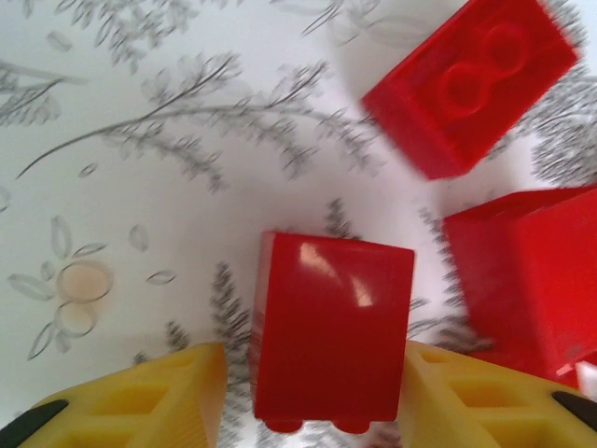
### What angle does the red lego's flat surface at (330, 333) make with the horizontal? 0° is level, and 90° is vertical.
4°

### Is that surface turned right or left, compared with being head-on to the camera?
Right

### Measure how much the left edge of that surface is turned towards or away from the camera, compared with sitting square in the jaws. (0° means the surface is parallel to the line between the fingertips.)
7° towards

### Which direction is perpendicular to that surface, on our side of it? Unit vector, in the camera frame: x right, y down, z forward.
[0.10, -0.01, -0.99]

